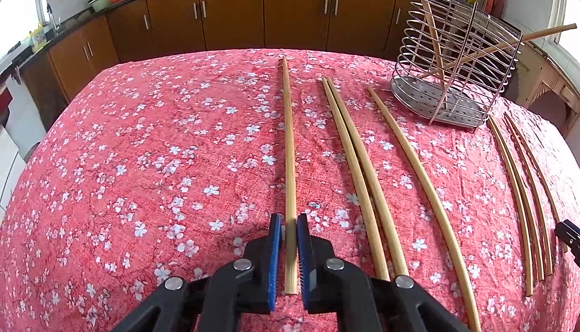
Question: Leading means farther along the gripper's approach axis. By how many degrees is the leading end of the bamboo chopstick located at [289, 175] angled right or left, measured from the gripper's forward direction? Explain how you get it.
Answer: Ends: upper [286, 56]; lower [292, 293]
Axis, lower to upper (right, down, forward): [-0.02, -0.77, 0.64]
Fingers: [-0.01, -0.27, 0.96]
Result: Left by 1 deg

